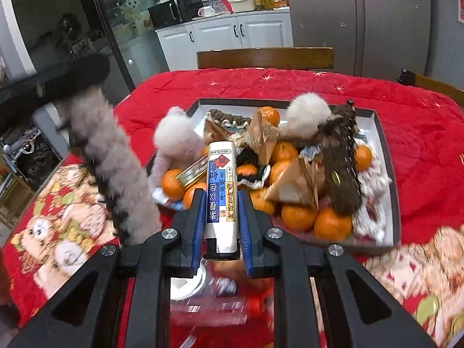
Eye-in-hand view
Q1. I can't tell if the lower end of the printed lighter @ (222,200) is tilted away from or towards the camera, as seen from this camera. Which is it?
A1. towards

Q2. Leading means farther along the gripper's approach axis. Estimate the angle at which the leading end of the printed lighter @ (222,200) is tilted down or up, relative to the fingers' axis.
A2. 36 degrees up

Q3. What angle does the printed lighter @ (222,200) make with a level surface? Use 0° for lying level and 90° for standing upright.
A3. 8 degrees

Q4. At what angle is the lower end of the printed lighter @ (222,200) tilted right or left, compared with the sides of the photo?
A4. 0 degrees

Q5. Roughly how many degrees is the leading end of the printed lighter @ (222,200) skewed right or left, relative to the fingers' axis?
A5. 1 degree right

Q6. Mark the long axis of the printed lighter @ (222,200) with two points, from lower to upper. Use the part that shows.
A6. (222,259) and (223,141)

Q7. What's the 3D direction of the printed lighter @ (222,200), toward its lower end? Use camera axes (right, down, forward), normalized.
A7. [0.02, 0.86, -0.51]

